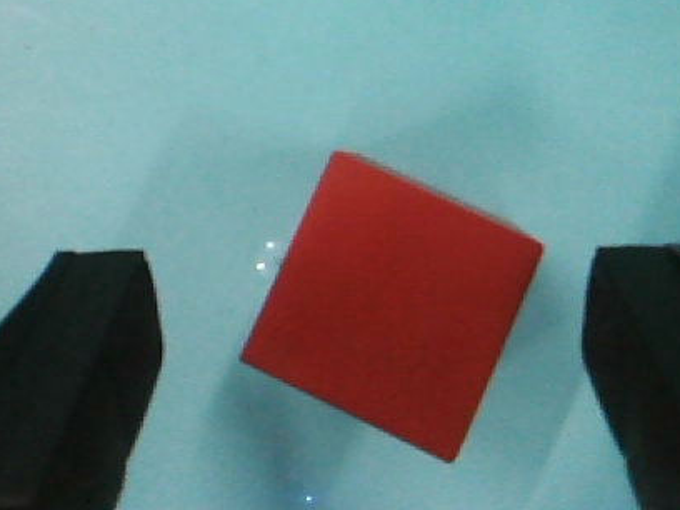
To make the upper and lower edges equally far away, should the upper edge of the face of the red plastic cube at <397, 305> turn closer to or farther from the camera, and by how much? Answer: Turn it 6° farther from the camera.
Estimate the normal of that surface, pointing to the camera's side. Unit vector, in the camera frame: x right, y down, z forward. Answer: [-0.09, 0.04, -0.99]
